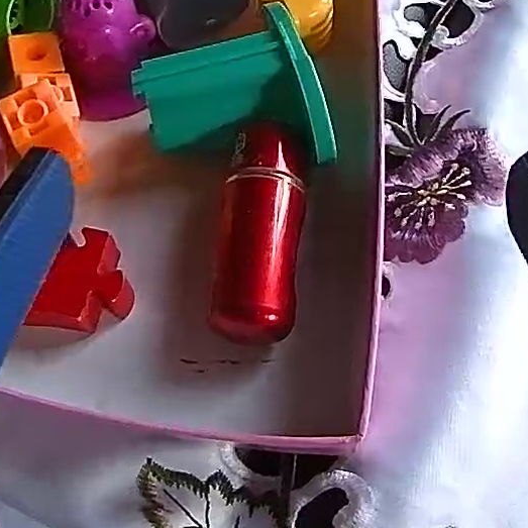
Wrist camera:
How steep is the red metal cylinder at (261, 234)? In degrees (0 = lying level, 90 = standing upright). 2°.
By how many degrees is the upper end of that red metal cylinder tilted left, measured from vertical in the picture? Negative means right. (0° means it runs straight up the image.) -7
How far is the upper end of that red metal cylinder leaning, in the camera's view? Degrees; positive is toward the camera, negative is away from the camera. -26
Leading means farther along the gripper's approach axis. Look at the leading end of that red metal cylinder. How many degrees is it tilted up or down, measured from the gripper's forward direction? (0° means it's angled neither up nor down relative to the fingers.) 26° up.
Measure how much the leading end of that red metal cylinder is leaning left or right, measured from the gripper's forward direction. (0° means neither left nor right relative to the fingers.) 5° right.
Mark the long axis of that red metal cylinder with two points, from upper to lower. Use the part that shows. (273, 123) and (248, 343)
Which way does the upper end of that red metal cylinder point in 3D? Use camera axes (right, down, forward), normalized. x=0.10, y=-0.92, z=0.39
